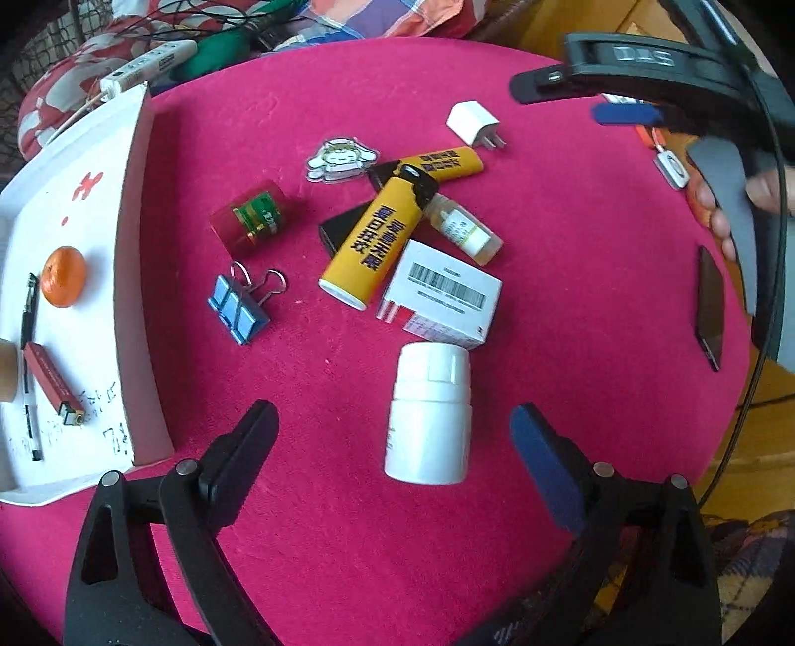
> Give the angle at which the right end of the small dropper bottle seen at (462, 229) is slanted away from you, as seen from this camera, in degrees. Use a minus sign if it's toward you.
-5
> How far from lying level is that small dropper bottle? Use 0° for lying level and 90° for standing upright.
0°
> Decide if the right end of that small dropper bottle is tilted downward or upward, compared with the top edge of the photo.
Downward
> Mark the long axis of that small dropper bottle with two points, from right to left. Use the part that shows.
(494, 256) and (429, 202)
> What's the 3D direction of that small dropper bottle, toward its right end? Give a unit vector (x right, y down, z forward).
[0.75, 0.66, -0.04]
